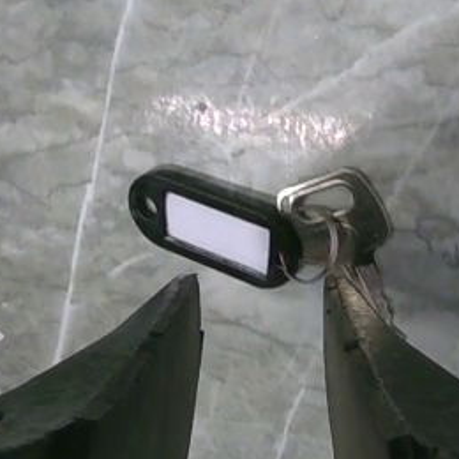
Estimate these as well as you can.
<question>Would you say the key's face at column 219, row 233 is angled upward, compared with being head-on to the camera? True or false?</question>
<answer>False</answer>
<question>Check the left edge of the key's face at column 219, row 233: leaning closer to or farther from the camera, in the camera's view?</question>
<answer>Farther</answer>
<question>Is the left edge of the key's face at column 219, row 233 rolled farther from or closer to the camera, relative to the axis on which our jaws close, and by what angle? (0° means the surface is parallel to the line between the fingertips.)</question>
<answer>28° farther</answer>
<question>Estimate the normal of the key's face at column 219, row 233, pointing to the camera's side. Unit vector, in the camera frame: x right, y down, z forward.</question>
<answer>(-0.54, 0.41, -0.74)</answer>
